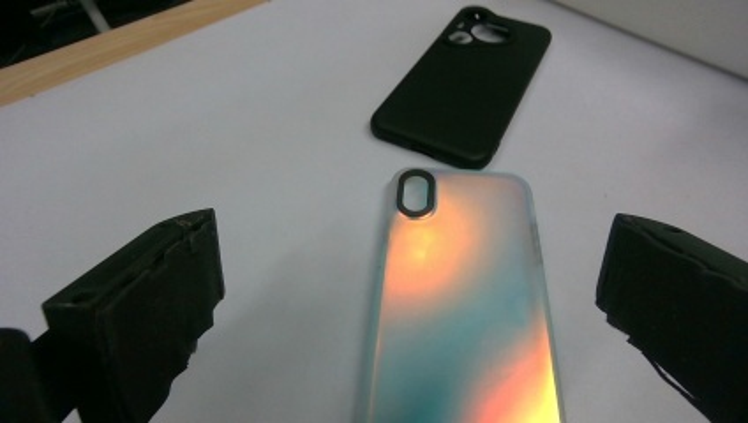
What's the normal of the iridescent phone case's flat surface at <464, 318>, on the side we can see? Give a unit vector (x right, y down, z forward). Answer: x=-0.02, y=-0.58, z=-0.82
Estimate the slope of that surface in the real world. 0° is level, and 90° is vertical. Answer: 1°
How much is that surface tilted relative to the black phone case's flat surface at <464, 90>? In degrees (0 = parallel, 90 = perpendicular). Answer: 2°
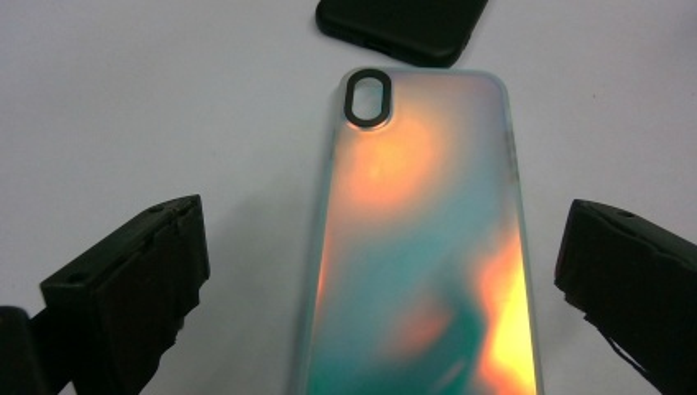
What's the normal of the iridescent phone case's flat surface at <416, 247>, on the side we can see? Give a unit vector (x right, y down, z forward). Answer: x=-0.03, y=-0.41, z=-0.91
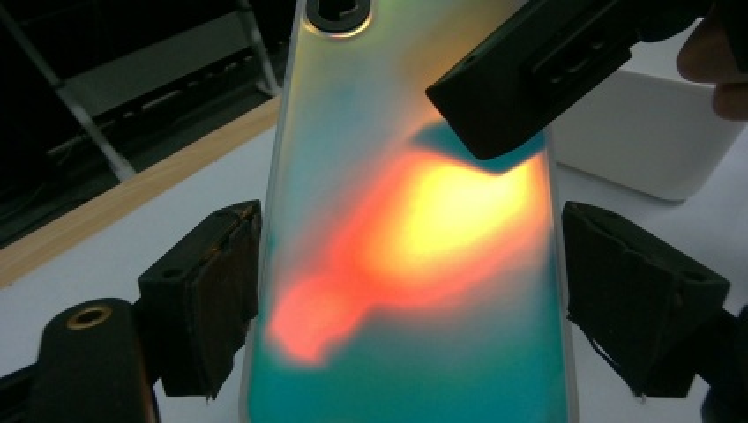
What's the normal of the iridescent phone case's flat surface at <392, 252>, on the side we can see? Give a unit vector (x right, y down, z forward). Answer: x=0.00, y=-0.28, z=-0.96
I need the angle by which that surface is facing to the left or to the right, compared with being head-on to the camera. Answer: 3° to the right
